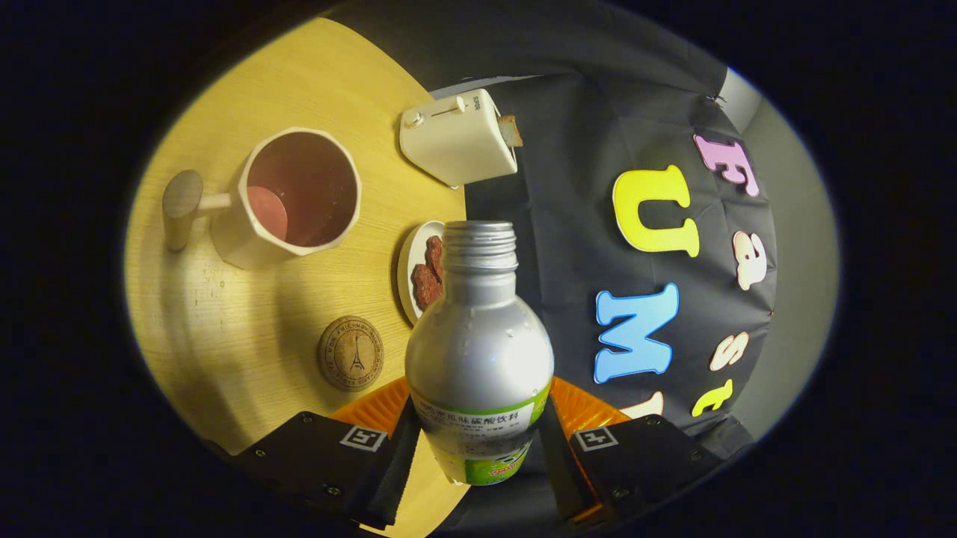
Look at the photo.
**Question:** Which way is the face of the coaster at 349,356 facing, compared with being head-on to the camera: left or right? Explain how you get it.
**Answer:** Normal (right, down, forward): x=0.94, y=-0.11, z=-0.31
Result: Right.

